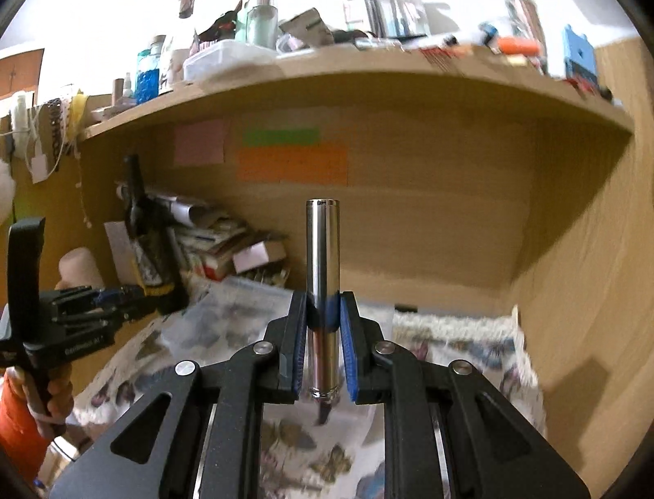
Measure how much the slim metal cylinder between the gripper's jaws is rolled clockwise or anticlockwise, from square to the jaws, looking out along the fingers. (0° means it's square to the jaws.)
1 degree anticlockwise
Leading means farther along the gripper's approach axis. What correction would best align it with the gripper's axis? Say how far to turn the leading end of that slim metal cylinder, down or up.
turn it 74 degrees down
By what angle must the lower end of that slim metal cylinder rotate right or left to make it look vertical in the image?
0 degrees
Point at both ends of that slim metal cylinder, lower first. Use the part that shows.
<324, 402> and <322, 199>
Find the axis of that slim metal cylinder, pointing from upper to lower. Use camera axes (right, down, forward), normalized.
x=0.01, y=1.00, z=0.03
